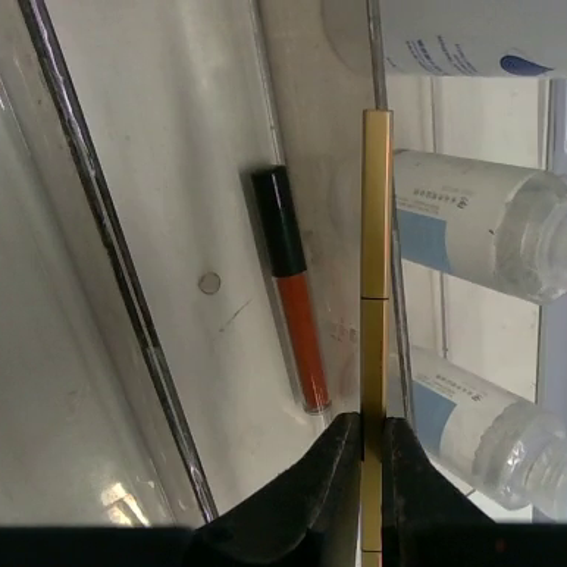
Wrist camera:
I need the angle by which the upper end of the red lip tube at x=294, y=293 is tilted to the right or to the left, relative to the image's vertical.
12° to the left
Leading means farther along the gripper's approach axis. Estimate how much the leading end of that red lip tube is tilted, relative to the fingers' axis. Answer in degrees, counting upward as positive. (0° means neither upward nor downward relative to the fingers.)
74
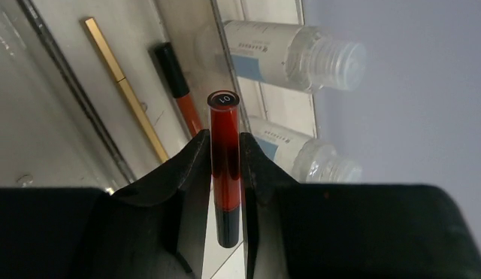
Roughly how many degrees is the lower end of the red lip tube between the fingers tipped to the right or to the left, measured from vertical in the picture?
4° to the right
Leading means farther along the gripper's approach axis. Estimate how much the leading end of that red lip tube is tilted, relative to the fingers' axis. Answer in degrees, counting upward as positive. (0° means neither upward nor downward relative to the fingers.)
69
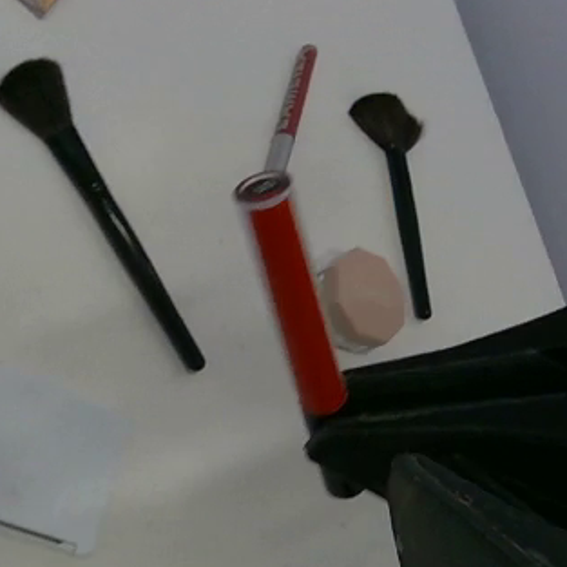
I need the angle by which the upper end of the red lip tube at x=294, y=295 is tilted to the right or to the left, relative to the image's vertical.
16° to the left
